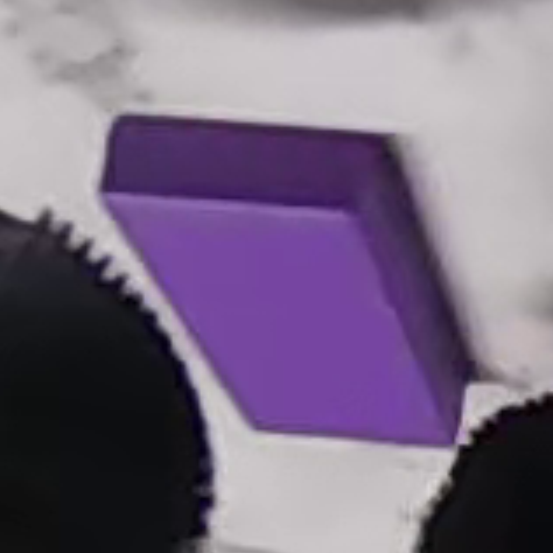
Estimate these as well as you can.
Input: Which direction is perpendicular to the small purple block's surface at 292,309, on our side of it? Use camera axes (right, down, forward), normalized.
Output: [-0.24, 0.87, -0.44]
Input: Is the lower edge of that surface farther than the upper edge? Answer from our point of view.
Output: yes
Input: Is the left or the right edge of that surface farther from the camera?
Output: left
